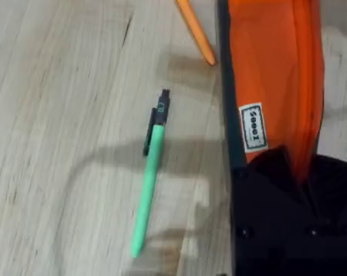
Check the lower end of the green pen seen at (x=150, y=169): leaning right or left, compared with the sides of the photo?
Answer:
Left.
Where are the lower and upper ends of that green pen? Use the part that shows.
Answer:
(x=136, y=257) and (x=163, y=89)
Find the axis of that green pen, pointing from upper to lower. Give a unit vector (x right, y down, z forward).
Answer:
(-0.15, 0.98, -0.12)
